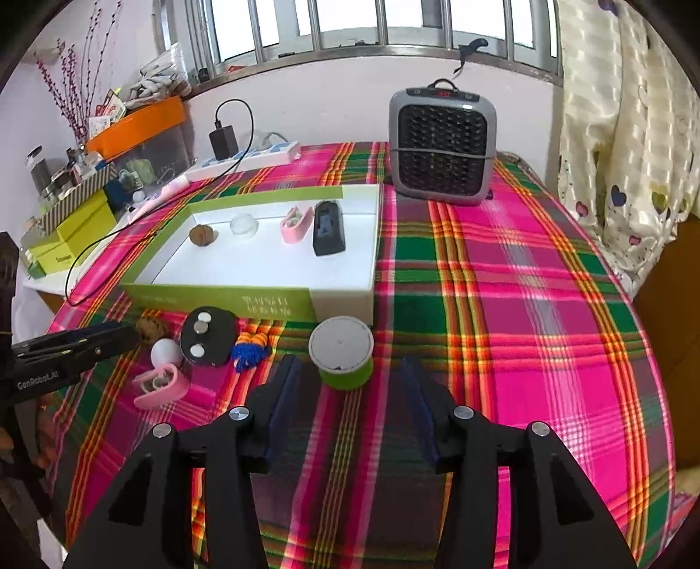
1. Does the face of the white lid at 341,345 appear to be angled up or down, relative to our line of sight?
up
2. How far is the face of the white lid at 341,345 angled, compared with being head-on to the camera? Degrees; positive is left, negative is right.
7
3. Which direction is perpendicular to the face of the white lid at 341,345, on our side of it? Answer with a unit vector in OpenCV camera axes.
(-0.08, -0.63, -0.77)
